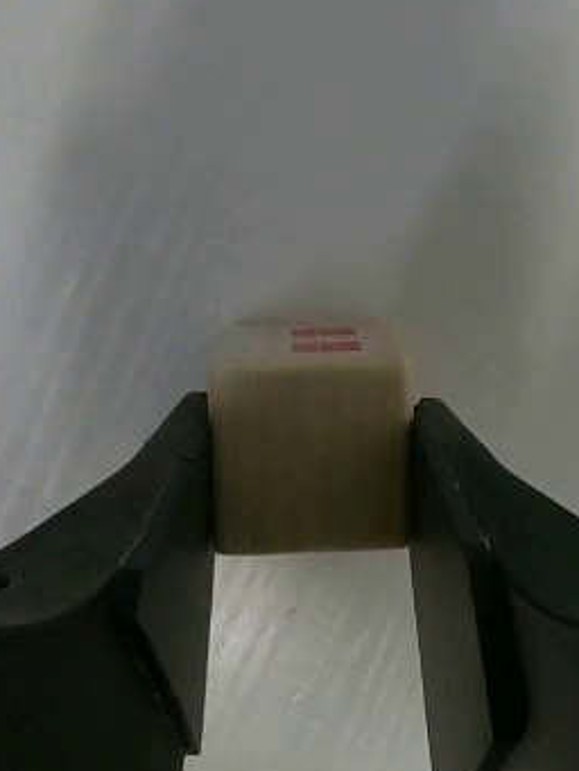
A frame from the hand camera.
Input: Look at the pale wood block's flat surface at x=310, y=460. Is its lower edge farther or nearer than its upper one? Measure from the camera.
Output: farther
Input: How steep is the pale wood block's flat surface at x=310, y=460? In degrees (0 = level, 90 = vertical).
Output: 3°
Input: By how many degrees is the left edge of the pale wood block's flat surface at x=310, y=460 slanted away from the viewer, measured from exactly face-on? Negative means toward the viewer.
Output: 3
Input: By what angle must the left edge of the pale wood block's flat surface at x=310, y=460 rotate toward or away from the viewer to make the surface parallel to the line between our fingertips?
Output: turn it toward the viewer by 2°
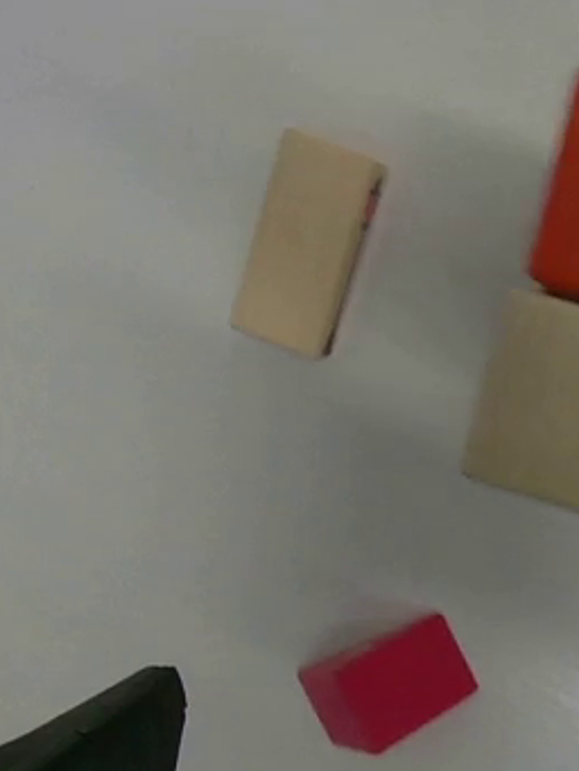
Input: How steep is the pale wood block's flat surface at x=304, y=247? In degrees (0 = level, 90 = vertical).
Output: 1°
